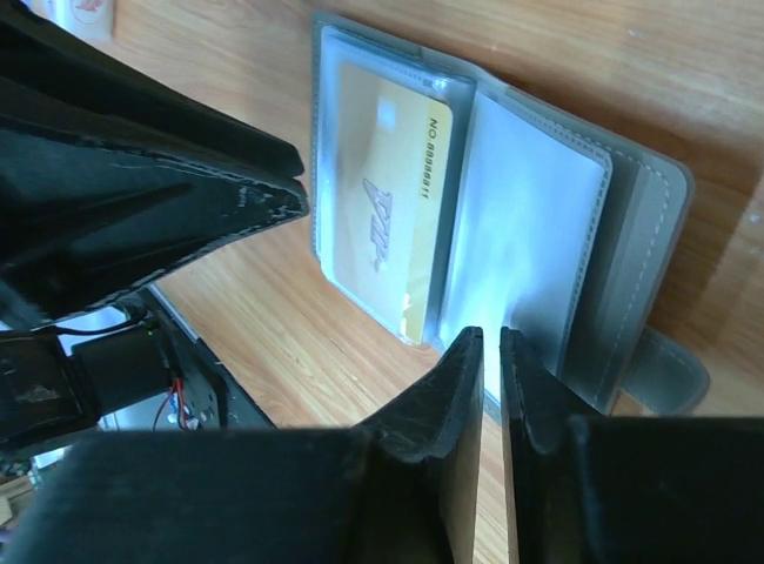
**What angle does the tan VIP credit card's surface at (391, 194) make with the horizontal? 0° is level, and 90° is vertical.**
2 deg

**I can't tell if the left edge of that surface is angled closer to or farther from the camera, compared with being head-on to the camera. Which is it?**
farther

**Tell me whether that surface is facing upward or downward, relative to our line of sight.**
down

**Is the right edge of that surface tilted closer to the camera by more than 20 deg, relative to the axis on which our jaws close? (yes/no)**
yes

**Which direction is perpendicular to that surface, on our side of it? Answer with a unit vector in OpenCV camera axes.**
[-0.80, 0.28, -0.53]

